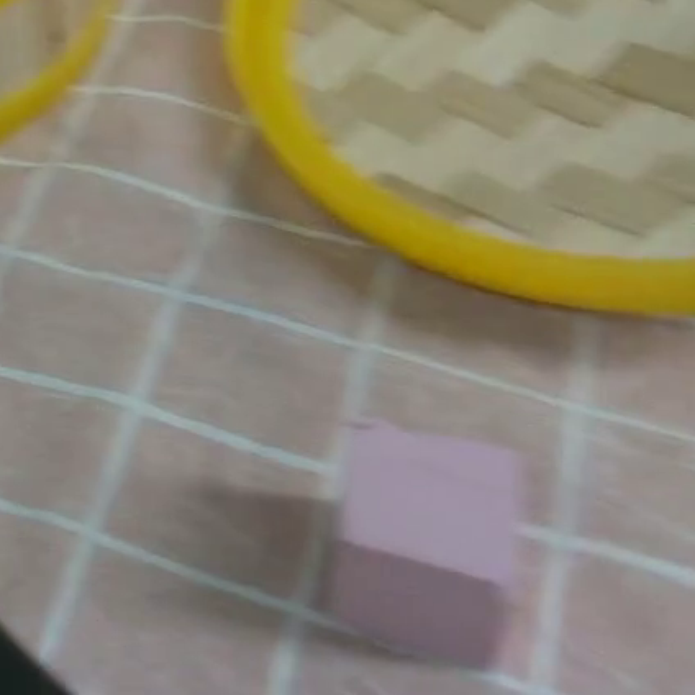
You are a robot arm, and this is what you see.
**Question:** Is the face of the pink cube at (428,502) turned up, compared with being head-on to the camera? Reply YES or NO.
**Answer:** YES

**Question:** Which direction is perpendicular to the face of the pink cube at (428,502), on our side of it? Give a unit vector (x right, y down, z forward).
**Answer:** x=0.12, y=-0.66, z=-0.74

